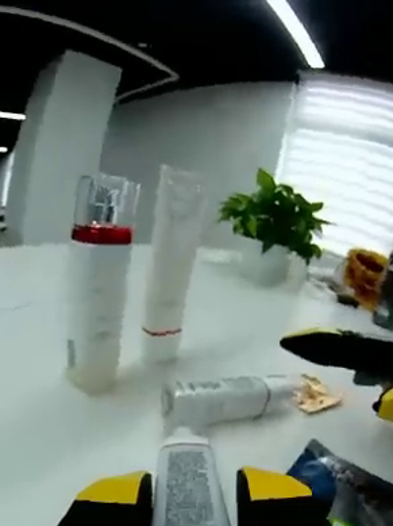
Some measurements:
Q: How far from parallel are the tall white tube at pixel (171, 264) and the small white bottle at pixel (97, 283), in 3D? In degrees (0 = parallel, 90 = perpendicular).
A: 2 degrees
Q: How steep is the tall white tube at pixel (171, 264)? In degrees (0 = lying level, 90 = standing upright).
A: 88 degrees
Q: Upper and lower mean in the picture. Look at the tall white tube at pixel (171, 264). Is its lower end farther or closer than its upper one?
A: farther
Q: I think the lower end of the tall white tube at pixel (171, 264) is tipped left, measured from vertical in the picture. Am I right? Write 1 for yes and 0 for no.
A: 1
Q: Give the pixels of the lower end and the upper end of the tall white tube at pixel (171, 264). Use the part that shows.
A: (158, 362) and (186, 167)
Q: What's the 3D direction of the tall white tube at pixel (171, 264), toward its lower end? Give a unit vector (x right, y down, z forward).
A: [-0.16, 0.98, 0.12]
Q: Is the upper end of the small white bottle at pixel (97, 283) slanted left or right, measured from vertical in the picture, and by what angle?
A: right by 6 degrees
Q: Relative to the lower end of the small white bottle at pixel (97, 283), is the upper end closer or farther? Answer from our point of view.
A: closer
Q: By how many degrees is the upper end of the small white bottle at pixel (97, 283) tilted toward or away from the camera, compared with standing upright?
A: away by 2 degrees
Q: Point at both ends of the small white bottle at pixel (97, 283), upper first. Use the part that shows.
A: (112, 175) and (91, 392)
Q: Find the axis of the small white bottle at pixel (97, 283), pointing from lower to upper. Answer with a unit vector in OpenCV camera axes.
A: [0.18, -0.98, -0.10]
